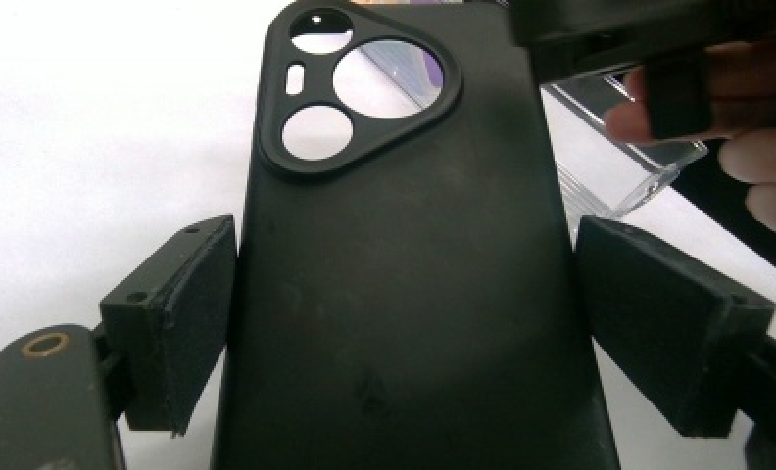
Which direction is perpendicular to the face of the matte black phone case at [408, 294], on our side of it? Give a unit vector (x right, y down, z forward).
x=0.03, y=-0.37, z=-0.93
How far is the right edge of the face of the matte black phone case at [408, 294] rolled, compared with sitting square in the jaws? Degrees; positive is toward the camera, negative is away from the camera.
2
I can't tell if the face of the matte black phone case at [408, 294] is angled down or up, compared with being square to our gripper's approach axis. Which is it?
up
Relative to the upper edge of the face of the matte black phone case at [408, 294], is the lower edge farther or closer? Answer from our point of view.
closer
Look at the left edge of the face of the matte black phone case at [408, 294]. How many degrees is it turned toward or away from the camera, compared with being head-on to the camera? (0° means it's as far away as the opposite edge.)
5° toward the camera
